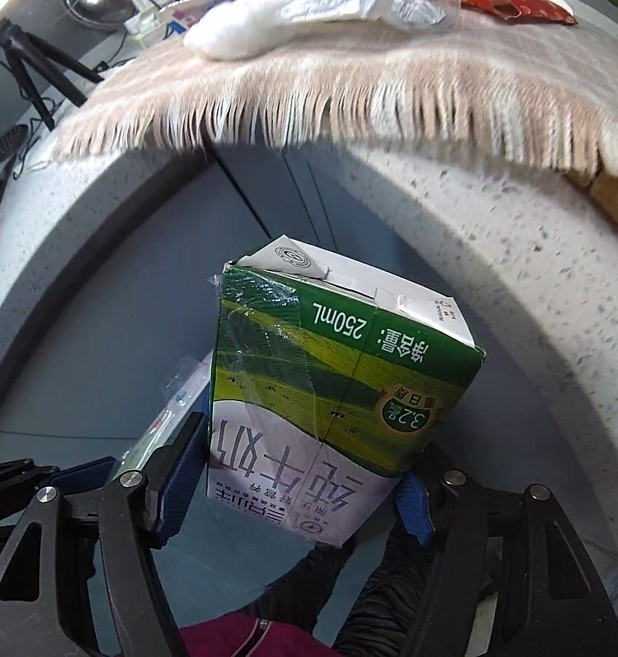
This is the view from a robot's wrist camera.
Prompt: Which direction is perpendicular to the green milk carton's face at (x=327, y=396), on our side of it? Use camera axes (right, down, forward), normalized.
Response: [-0.26, 0.33, -0.91]

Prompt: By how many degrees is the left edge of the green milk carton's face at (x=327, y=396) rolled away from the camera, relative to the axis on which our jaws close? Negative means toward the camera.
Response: 18

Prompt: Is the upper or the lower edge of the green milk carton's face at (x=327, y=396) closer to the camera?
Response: upper

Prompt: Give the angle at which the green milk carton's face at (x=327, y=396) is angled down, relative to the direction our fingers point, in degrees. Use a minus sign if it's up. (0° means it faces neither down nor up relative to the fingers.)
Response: 7

